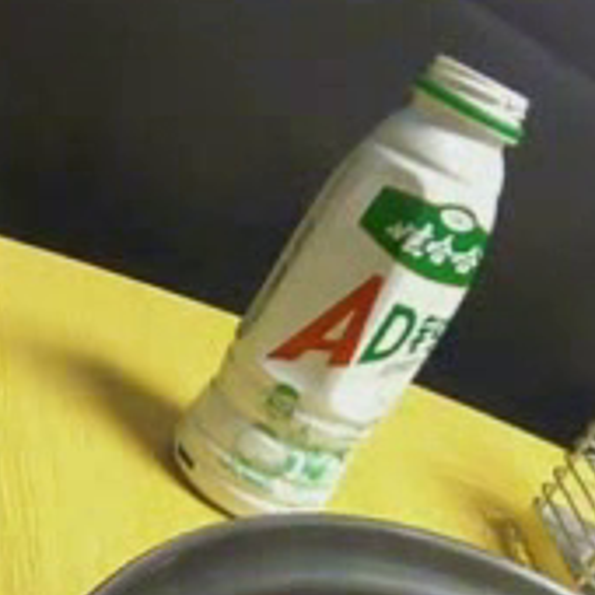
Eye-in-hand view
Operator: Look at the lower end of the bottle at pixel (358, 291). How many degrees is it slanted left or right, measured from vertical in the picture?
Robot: 31 deg left
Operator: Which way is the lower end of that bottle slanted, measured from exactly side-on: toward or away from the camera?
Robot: away
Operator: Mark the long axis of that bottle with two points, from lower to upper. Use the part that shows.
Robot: (219, 507) and (480, 73)
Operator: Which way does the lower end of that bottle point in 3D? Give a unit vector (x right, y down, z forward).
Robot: (-0.48, 0.86, 0.17)
